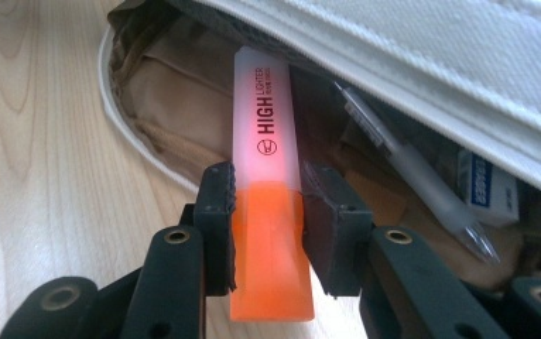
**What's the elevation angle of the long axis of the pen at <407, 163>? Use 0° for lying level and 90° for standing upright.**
0 degrees.

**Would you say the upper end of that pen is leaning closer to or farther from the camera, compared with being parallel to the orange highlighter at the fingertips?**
Closer.

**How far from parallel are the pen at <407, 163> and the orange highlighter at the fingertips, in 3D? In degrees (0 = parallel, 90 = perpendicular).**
30 degrees.

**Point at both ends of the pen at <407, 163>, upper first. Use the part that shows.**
<334, 82> and <497, 262>

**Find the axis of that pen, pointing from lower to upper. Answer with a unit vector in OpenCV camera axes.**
x=-0.55, y=-0.78, z=0.30

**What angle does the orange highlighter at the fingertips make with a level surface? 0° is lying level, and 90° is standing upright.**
1 degree.

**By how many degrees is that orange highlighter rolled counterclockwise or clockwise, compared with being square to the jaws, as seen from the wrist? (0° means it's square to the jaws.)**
CCW by 2 degrees.

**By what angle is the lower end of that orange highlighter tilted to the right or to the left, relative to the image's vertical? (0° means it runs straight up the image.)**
Right by 3 degrees.

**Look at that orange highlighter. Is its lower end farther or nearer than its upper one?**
Nearer.

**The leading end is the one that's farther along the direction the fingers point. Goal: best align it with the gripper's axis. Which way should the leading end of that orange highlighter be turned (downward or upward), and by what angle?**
Turn it down by 47 degrees.

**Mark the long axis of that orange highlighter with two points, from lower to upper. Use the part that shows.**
<275, 320> and <258, 46>

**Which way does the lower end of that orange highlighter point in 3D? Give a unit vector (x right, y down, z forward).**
x=0.06, y=0.90, z=-0.42

